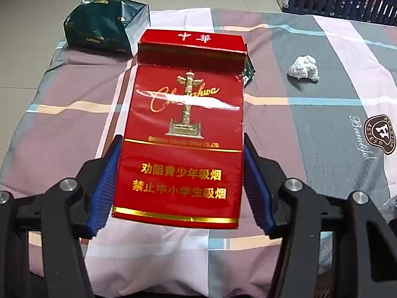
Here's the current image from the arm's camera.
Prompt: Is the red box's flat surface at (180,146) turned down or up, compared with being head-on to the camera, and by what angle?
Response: Up by 9°.

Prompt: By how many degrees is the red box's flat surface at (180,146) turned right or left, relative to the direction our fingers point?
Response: Left by 1°.

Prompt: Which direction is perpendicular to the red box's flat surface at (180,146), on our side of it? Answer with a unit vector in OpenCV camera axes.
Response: [0.08, -0.15, -0.98]

